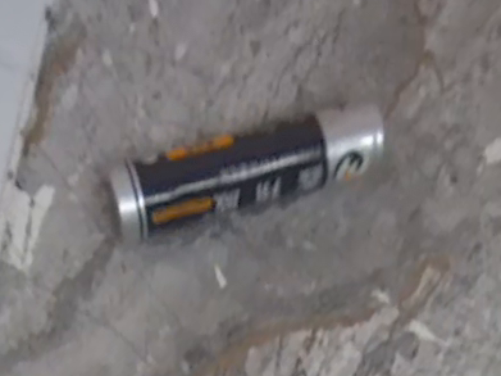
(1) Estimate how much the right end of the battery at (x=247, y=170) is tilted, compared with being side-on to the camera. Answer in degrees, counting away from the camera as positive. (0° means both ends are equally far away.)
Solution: 14
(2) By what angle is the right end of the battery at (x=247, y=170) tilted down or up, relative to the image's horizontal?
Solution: 16° up
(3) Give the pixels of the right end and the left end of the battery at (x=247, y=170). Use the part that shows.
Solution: (x=384, y=130) and (x=115, y=208)
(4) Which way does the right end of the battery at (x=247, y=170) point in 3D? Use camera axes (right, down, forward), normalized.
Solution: x=0.94, y=-0.22, z=0.24
